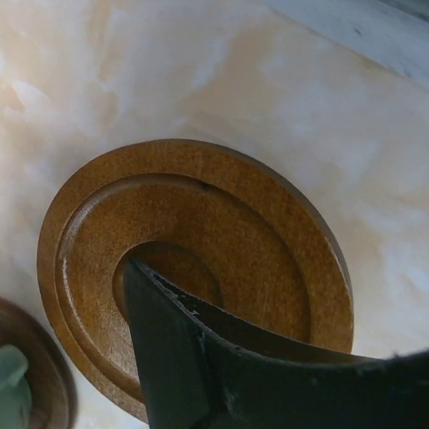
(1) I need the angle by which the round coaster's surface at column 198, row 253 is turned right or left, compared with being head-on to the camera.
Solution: 17° left
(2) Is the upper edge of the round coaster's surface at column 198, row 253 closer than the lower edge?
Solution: Yes
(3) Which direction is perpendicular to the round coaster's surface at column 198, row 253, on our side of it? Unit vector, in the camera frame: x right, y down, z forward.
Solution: x=-0.24, y=0.20, z=-0.95
